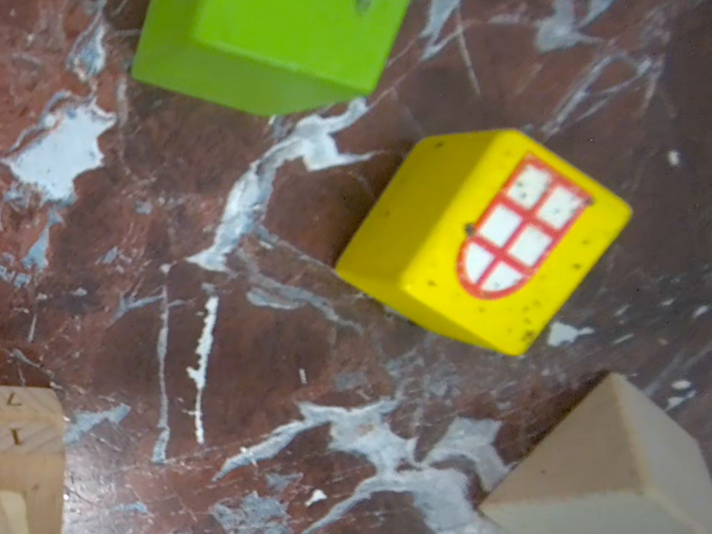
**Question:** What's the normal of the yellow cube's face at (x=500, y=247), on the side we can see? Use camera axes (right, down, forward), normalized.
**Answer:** (0.57, 0.16, -0.80)

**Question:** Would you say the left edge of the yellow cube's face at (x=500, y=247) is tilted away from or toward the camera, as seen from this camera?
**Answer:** toward the camera

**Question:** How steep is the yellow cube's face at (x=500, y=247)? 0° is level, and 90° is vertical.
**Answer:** 1°

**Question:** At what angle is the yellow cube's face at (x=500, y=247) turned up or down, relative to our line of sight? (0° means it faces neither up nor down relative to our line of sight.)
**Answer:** 12° down

